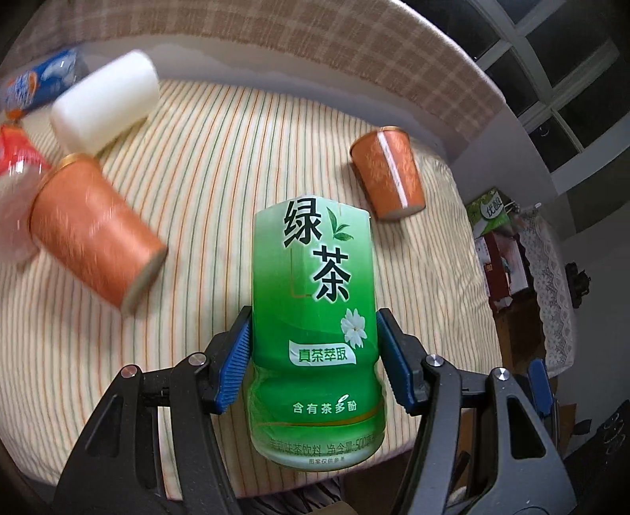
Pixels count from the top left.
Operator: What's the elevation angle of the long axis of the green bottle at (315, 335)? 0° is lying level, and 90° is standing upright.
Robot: 2°
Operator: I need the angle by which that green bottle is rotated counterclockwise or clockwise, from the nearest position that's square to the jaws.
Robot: counterclockwise by 2°
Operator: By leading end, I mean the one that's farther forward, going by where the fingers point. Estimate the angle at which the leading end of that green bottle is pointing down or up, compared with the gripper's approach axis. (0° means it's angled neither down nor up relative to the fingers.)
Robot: up by 53°
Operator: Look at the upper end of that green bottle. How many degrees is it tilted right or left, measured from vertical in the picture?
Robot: left by 2°
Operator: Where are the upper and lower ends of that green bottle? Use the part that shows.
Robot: (311, 196) and (319, 471)
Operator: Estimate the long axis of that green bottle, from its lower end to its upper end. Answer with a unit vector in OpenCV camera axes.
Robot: x=-0.03, y=-0.94, z=0.34
